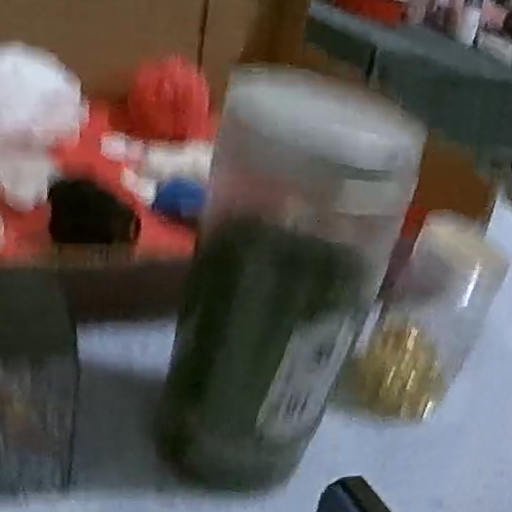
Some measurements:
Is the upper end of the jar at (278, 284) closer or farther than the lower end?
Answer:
closer
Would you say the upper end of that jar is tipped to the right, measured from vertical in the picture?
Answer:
yes
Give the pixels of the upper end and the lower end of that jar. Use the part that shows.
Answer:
(329, 77) and (210, 487)
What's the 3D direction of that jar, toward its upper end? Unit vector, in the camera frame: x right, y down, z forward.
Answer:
[0.23, -0.87, -0.44]
